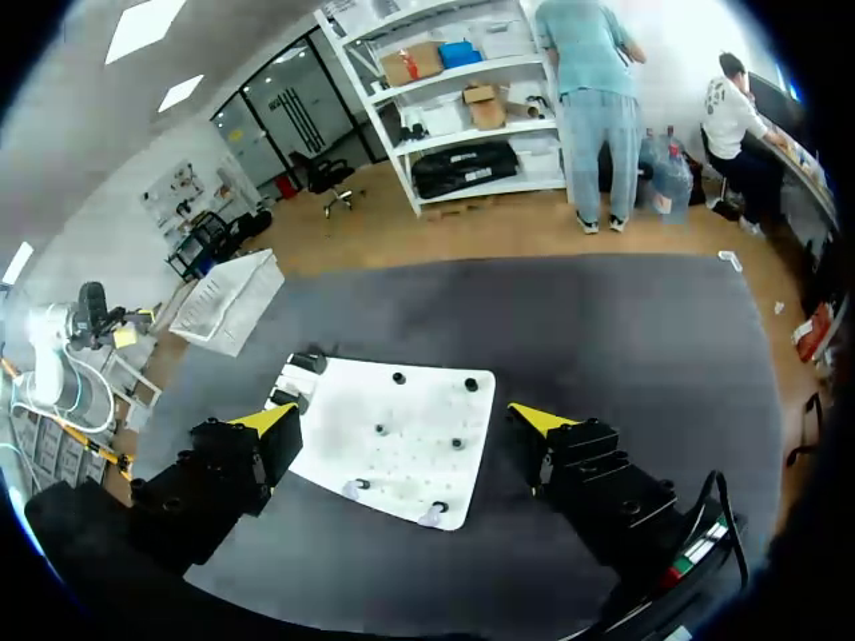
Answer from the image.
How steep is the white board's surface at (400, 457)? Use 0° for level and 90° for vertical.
0°.

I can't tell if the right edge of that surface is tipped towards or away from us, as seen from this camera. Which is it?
Towards us.

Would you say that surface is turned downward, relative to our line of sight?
No.

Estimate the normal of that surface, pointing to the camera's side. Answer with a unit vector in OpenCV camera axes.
(-0.32, -0.60, -0.73)

